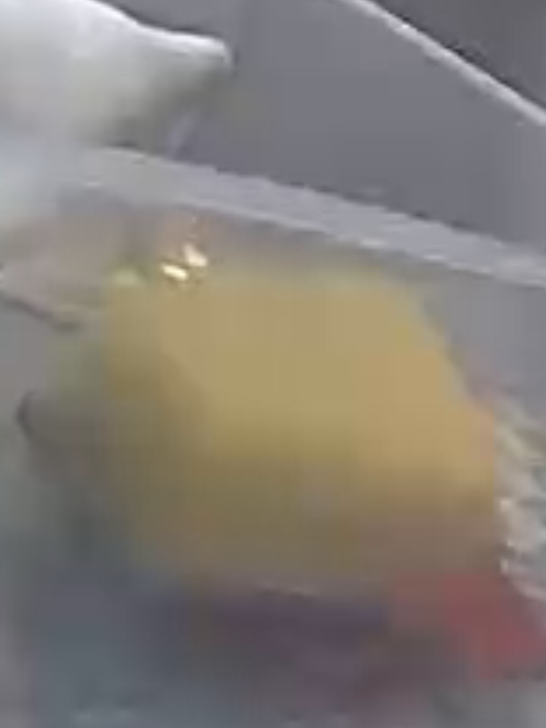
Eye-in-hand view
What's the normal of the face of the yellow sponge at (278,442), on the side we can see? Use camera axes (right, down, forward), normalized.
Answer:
[0.56, 0.55, -0.62]
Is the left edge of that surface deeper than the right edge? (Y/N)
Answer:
N
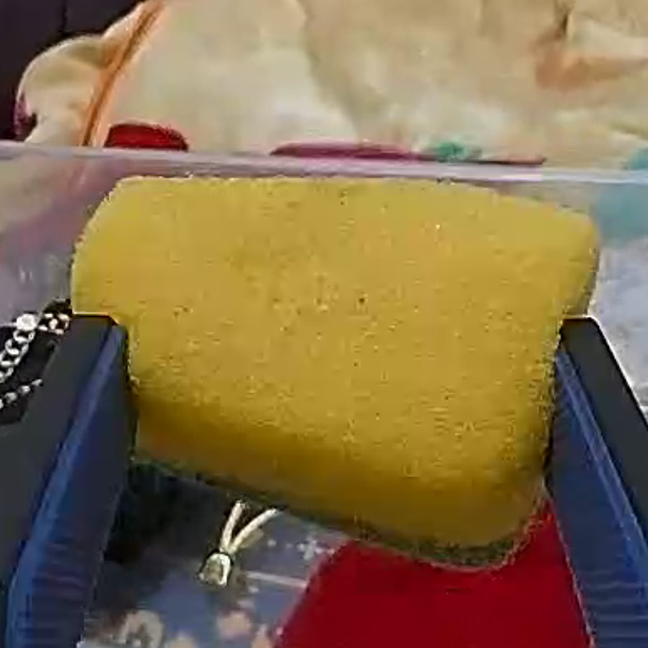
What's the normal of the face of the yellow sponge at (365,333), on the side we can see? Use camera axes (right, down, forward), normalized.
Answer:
[-0.14, -0.37, -0.92]
